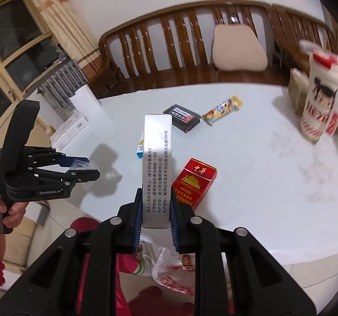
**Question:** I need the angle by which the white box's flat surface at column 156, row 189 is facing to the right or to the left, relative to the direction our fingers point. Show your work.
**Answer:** Normal (right, down, forward): (0.07, 0.04, -1.00)
Fingers: (-0.08, -0.27, 0.96)
Result: Left by 1°

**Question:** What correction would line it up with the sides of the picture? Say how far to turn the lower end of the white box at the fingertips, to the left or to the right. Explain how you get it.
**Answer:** Ends: lower column 155, row 228; upper column 159, row 113
Result: Turn it right by 2°

